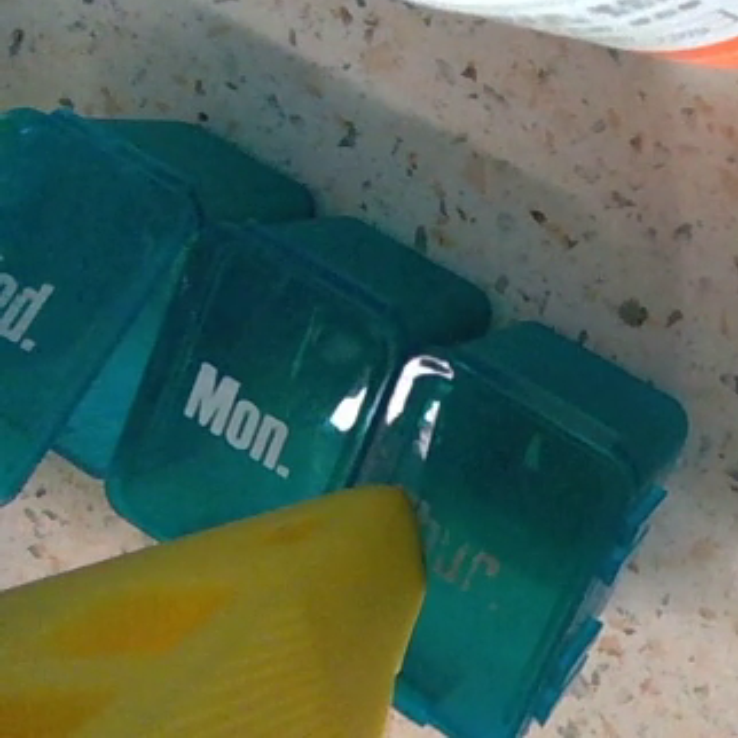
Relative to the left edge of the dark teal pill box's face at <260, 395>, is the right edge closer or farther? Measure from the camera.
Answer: Closer.
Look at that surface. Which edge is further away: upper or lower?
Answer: The lower edge.
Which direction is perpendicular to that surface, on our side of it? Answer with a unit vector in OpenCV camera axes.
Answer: (-0.51, 0.19, -0.84)
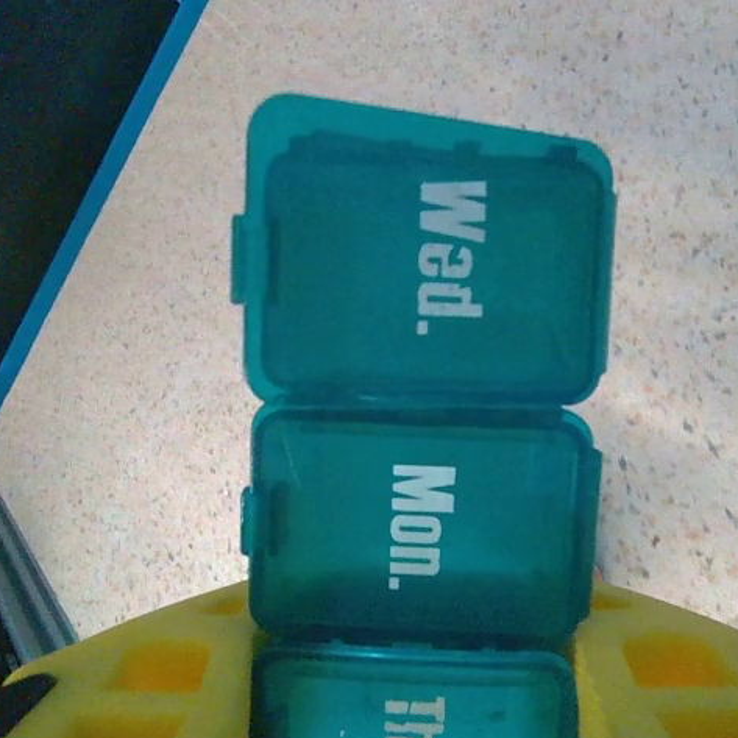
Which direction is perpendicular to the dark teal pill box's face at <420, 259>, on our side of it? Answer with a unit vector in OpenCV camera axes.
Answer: (-0.08, 0.06, -0.99)
